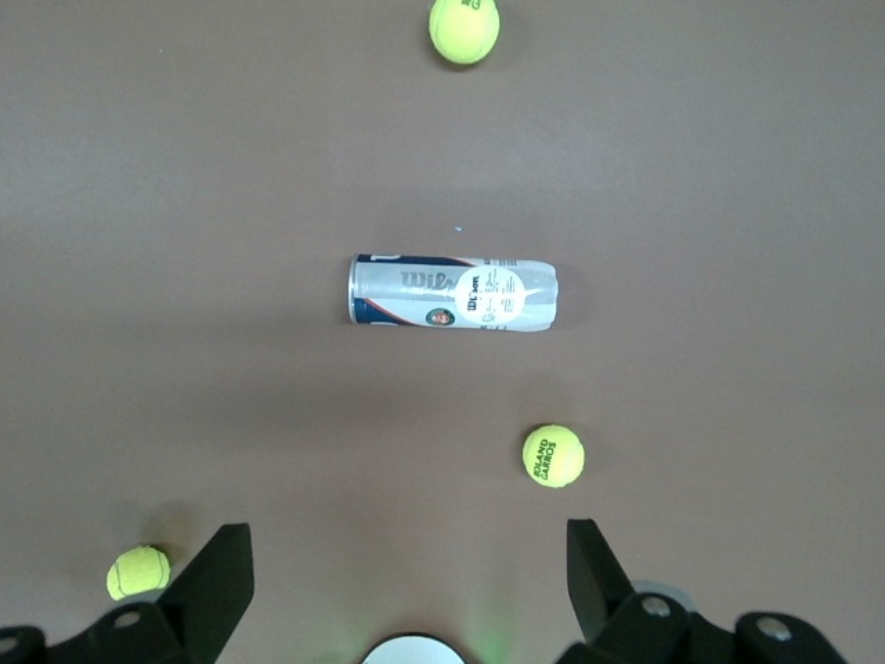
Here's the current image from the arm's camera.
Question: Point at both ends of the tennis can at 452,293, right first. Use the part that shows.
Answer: 557,299 and 348,288

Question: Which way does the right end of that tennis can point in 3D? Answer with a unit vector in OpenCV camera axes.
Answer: [1.00, 0.05, 0.02]

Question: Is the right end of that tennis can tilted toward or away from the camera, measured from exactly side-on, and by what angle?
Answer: Away by 2°

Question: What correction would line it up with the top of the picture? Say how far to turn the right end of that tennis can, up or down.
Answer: Turn it up by 3°

